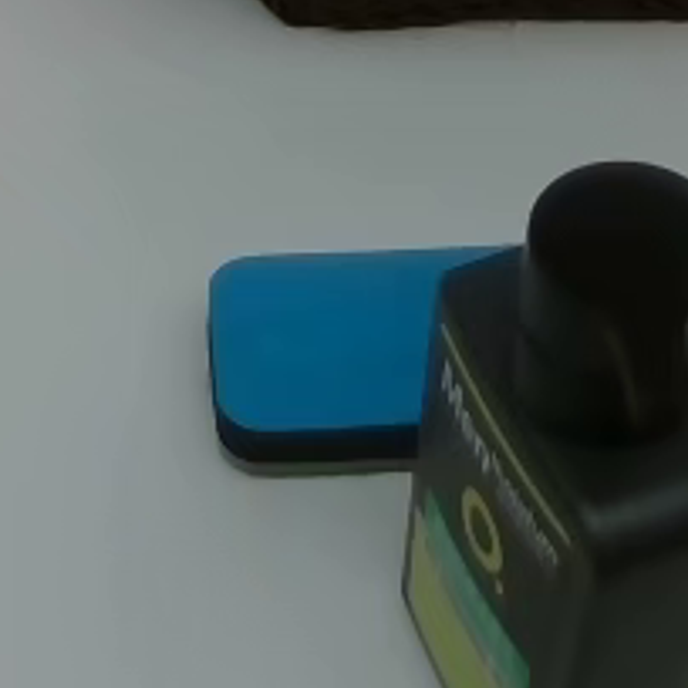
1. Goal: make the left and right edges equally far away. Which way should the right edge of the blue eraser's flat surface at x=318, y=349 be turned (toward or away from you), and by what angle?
turn it toward me by 4°
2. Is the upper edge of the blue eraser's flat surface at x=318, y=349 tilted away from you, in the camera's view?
yes
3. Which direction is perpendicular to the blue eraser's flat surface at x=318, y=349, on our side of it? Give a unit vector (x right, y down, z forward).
[0.07, -0.57, -0.82]
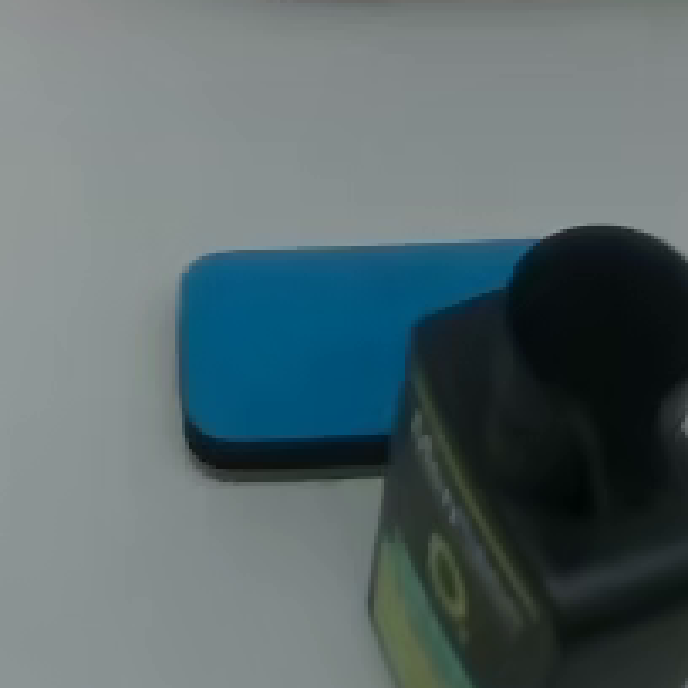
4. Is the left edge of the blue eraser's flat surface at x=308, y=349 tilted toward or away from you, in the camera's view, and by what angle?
toward me by 5°
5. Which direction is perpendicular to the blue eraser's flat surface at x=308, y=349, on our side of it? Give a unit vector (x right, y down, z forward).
[0.09, -0.51, -0.86]
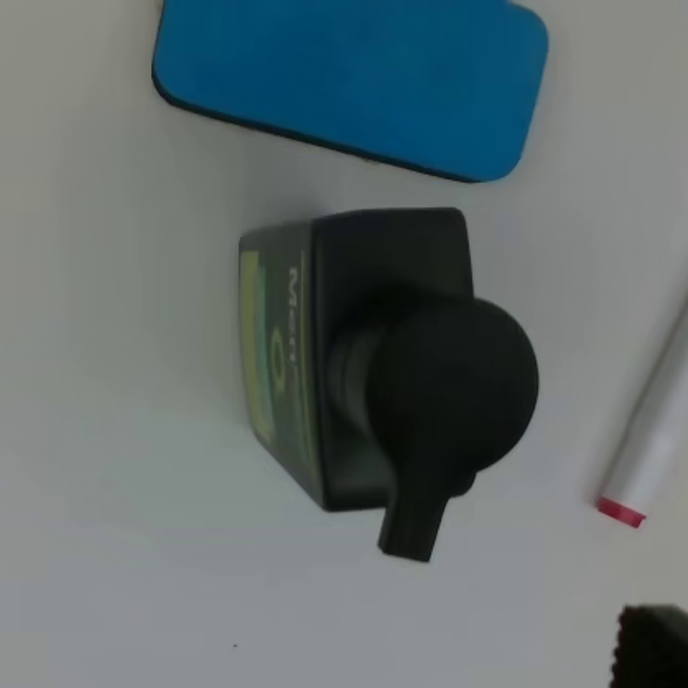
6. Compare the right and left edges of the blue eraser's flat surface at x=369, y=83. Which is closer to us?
the left edge
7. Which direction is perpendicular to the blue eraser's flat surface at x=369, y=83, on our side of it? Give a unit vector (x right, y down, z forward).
[0.27, 0.15, -0.95]
